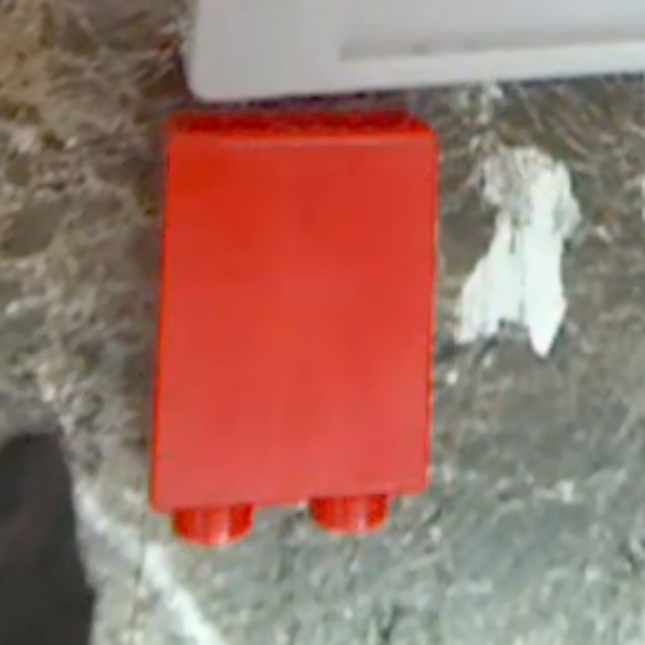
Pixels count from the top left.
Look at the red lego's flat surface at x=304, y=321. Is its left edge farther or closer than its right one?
closer
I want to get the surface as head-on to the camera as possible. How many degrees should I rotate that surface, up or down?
turn it 14 deg up
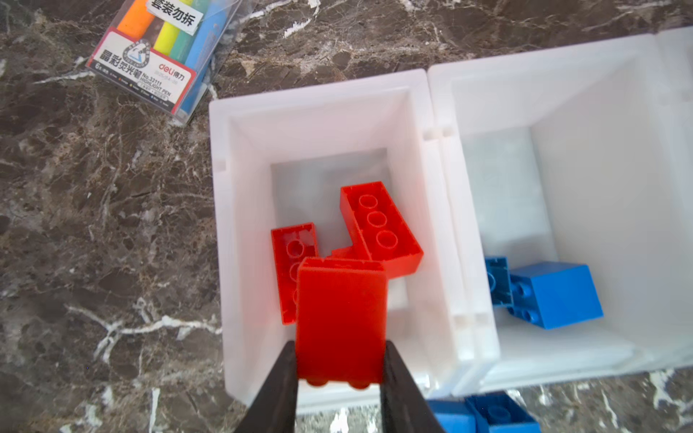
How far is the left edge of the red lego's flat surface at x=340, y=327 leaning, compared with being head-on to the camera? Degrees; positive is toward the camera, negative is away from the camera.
-4
